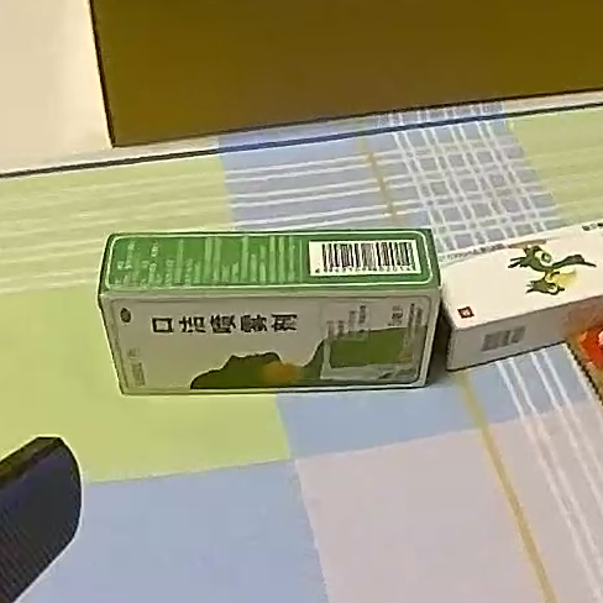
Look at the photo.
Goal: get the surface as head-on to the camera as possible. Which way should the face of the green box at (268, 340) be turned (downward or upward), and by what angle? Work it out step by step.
Normal (right, down, forward): (0.04, 0.72, -0.69)
Result: turn it up by 49°
